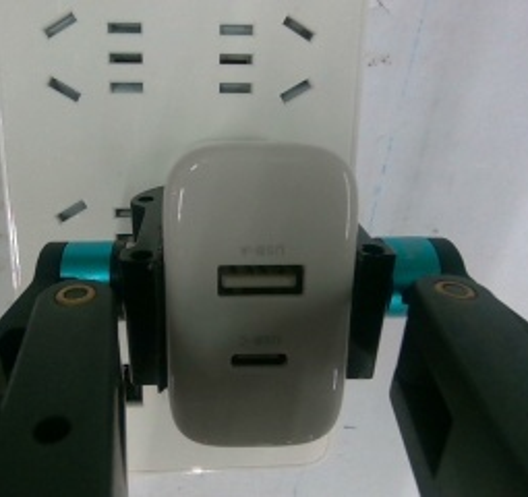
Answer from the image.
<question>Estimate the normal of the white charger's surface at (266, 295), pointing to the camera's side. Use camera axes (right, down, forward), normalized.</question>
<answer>x=0.13, y=0.22, z=-0.97</answer>
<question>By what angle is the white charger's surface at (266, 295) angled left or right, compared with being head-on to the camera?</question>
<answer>8° right</answer>
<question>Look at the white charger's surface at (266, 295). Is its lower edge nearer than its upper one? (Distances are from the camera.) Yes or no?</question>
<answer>no</answer>
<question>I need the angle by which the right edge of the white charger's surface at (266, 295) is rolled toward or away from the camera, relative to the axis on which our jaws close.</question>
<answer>1° toward the camera</answer>
